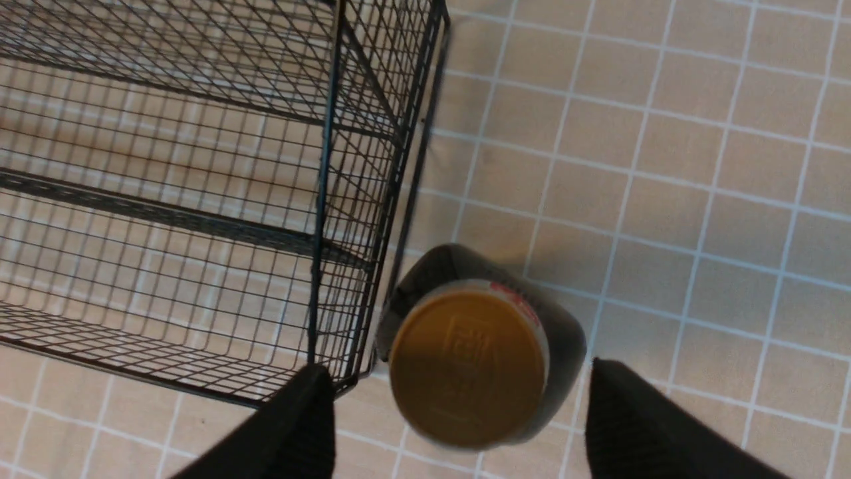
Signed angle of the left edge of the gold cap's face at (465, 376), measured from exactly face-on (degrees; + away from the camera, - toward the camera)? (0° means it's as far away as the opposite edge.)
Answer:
7
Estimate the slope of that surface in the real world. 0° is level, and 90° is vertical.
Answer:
4 degrees
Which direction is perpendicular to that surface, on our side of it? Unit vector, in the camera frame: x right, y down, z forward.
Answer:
[-0.18, -0.12, -0.98]
